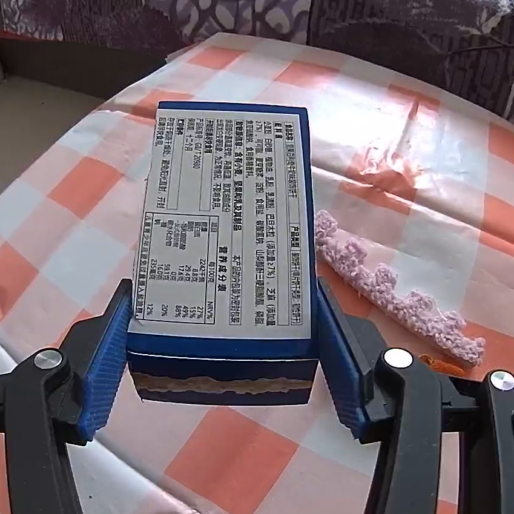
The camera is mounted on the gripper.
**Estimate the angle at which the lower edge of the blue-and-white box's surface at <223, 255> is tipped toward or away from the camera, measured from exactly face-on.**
17 degrees toward

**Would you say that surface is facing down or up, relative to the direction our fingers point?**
Up

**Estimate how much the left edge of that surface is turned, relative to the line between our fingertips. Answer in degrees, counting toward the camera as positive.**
0

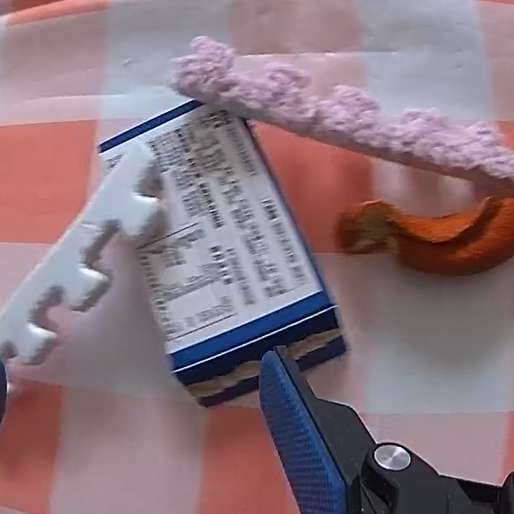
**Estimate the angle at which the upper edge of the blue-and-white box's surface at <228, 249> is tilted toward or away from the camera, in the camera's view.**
13 degrees away

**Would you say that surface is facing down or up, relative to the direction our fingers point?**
Up

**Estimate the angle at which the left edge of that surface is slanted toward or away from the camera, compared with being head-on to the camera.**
9 degrees away

